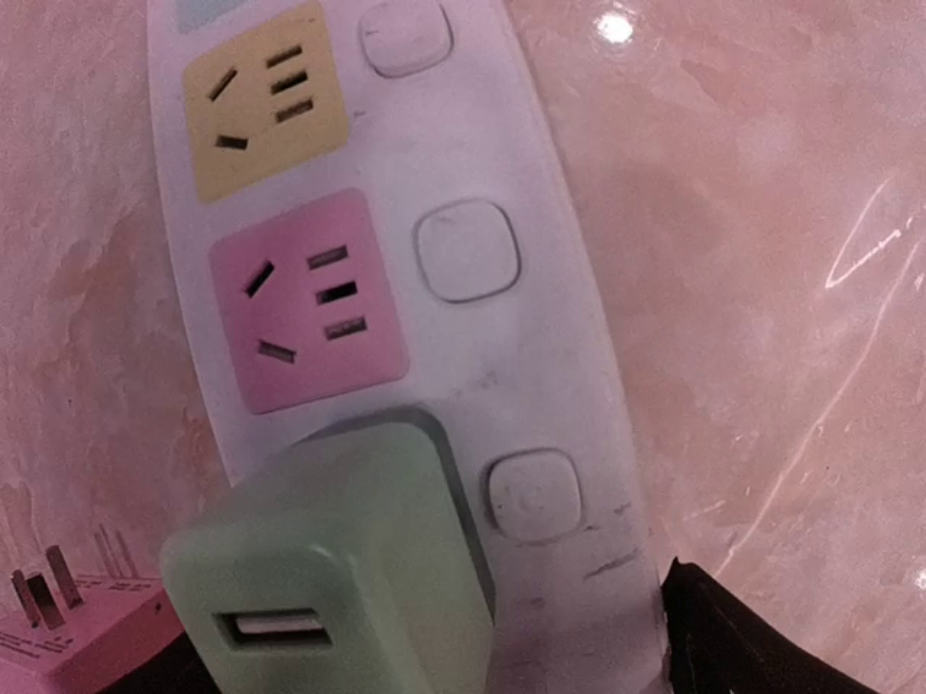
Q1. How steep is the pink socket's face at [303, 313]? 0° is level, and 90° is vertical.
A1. 1 deg

